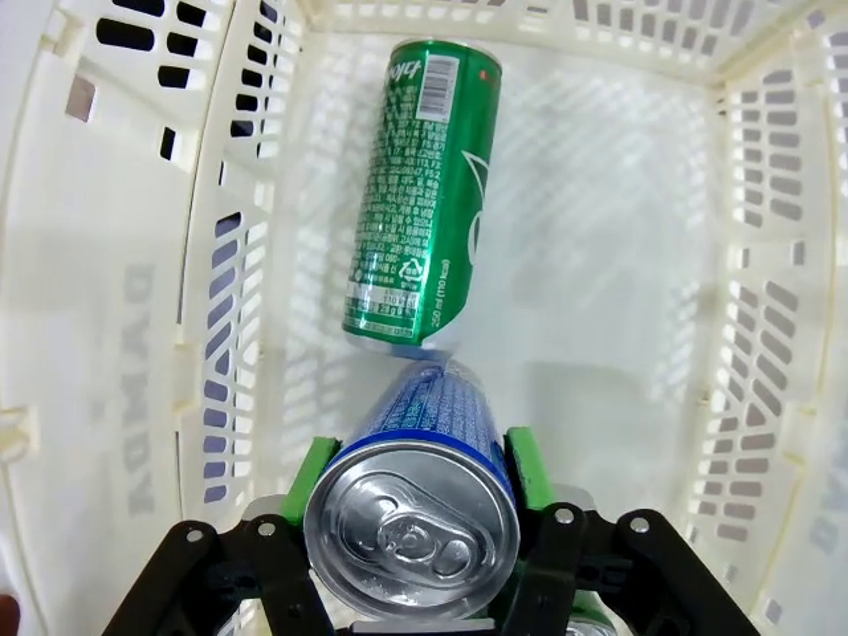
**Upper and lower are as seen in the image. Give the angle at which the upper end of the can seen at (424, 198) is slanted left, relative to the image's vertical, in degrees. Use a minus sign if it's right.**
-9

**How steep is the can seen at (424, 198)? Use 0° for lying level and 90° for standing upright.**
1 degree

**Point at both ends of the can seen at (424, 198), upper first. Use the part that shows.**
(451, 42) and (398, 355)

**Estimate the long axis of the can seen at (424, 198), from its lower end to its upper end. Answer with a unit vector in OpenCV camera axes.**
x=0.16, y=-0.99, z=-0.05

